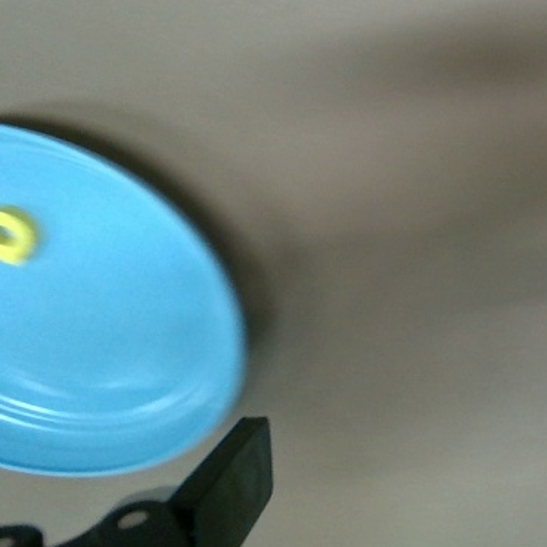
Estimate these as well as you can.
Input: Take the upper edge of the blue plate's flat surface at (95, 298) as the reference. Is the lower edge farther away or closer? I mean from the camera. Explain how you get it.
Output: Normal (right, down, forward): x=-0.30, y=0.50, z=-0.81
Result: farther away
